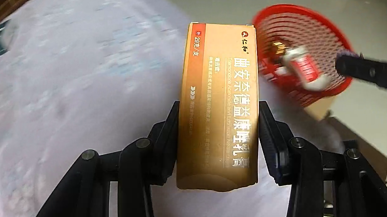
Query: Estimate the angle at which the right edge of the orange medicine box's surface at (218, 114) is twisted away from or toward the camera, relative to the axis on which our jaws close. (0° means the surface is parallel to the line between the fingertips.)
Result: 8° away
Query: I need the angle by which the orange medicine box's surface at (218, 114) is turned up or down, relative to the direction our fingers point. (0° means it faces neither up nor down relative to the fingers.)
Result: 41° up
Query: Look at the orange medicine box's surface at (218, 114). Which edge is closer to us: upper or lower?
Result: lower
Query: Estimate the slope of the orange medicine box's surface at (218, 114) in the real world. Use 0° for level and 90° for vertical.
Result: 13°
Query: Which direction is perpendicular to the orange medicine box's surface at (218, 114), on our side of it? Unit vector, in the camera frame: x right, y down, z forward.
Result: [0.01, -0.18, -0.98]
